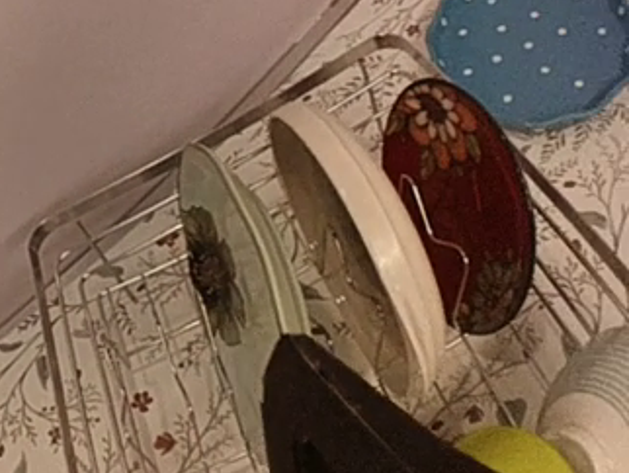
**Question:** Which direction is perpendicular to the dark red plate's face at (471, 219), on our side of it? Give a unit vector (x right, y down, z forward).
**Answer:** [-0.93, 0.20, -0.32]

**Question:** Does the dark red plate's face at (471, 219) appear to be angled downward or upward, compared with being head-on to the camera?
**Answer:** down

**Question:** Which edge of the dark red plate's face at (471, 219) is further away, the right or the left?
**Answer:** left

